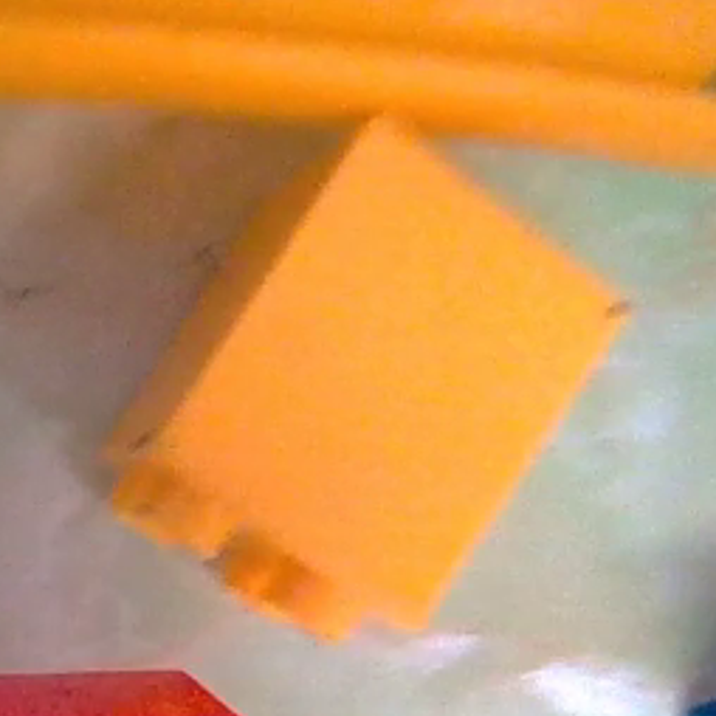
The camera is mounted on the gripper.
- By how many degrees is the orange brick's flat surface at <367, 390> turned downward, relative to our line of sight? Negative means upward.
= -4
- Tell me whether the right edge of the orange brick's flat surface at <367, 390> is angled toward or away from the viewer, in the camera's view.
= Away.
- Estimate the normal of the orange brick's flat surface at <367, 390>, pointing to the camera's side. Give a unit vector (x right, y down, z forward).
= [0.38, -0.09, -0.92]
